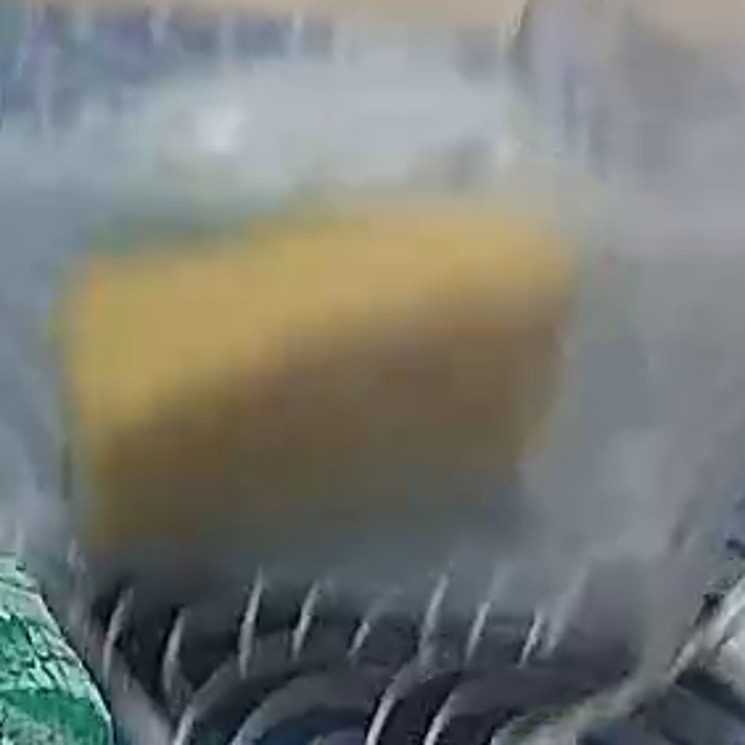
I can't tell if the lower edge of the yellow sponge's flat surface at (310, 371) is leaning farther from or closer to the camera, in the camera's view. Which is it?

Farther

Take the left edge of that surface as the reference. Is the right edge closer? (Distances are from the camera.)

Yes

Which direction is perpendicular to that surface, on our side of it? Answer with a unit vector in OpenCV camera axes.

x=-0.07, y=0.71, z=-0.70

